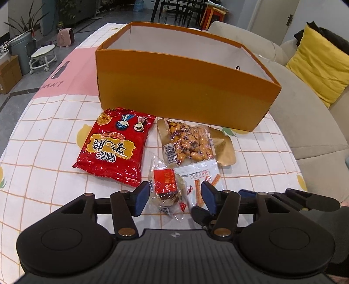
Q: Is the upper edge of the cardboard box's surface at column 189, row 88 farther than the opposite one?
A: no
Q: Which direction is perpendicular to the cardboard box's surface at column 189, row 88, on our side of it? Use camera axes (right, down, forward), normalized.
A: [-0.01, 0.79, -0.62]
